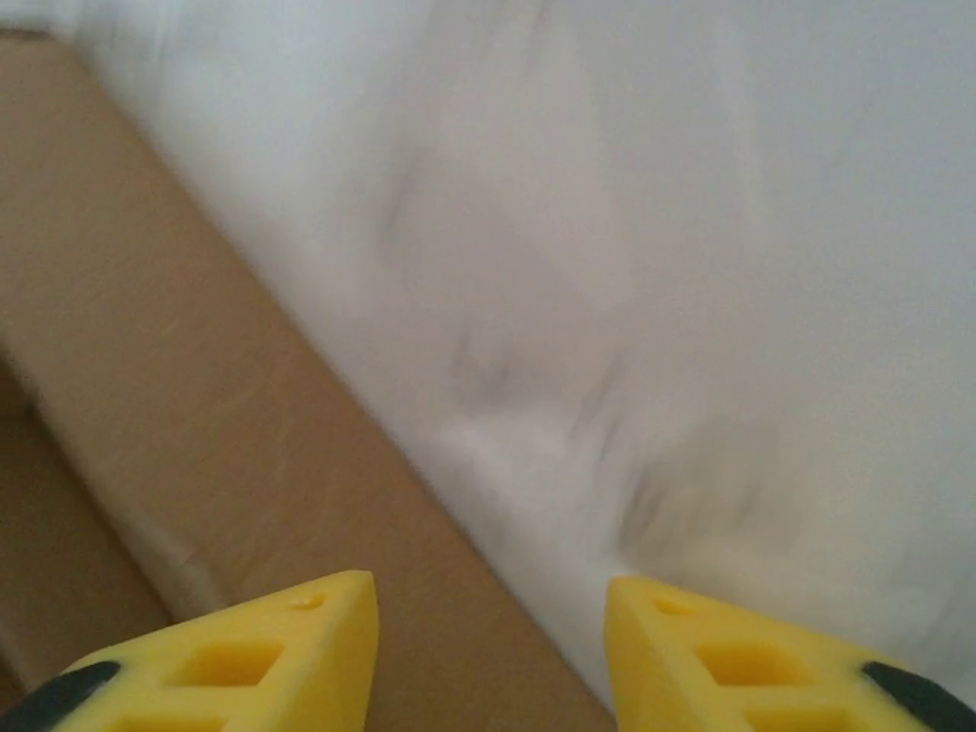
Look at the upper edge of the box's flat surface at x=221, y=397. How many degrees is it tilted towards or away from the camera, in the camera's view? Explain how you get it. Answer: Normal (right, down, forward): [0.33, -0.45, -0.83]
Result: Away from the camera by 24°
